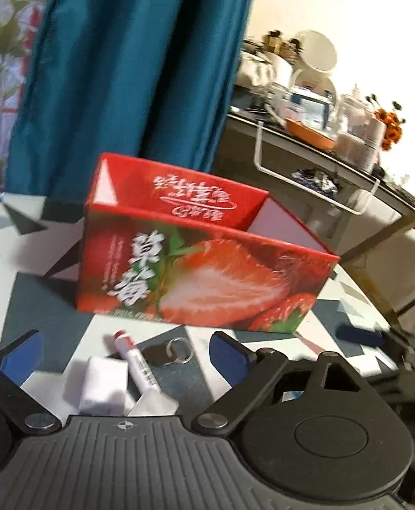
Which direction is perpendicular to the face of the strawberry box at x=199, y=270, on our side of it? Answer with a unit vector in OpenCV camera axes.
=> (0.24, 0.51, -0.82)
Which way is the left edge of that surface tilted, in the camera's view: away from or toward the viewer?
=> toward
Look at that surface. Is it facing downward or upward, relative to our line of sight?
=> down
